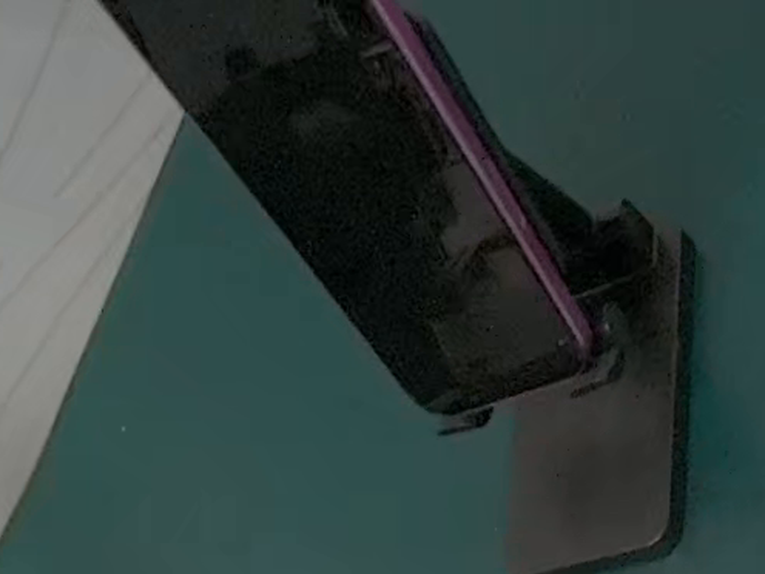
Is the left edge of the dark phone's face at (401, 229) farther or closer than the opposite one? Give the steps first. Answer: Normal (right, down, forward): [-0.31, 0.62, -0.72]
Result: Farther.
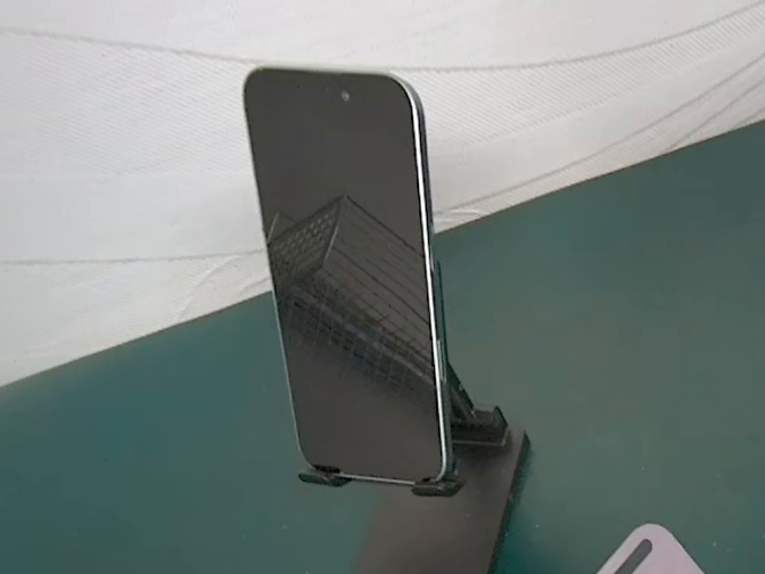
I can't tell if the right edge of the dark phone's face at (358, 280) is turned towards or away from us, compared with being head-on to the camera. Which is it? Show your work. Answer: Normal (right, down, forward): [-0.51, 0.06, -0.86]
Result: Towards.
